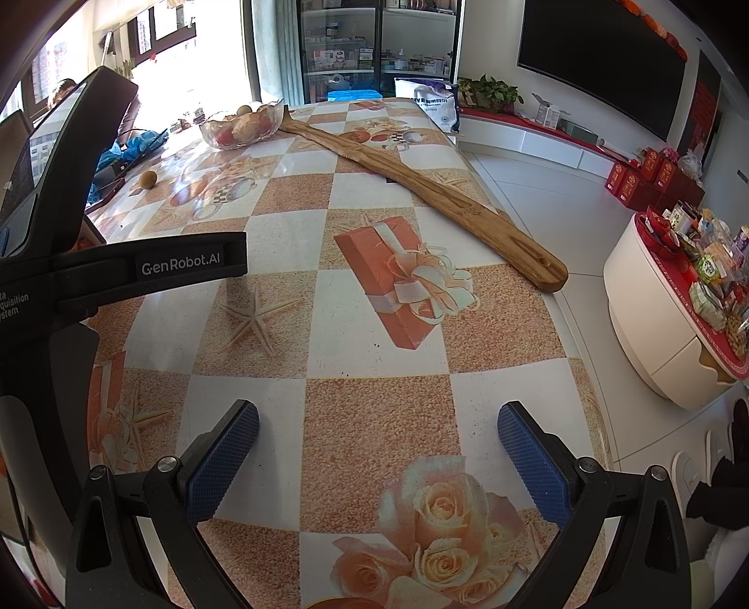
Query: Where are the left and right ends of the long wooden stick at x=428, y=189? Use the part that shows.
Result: x=278, y=120 and x=563, y=285
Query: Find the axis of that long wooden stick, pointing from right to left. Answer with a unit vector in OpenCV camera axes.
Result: [-0.57, -0.63, 0.53]
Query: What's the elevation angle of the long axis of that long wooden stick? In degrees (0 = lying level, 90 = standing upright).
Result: 1 degree
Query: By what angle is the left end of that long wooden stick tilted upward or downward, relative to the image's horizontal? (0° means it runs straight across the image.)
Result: up by 30 degrees
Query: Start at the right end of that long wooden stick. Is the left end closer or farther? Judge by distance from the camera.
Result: farther
